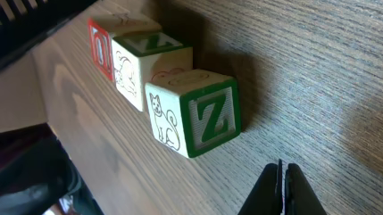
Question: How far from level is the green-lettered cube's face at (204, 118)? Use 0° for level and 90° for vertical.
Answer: 85 degrees.

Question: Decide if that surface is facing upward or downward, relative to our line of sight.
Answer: Down.

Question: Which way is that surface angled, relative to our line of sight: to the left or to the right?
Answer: Right.

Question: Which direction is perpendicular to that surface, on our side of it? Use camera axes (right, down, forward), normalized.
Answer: x=0.47, y=0.26, z=-0.85

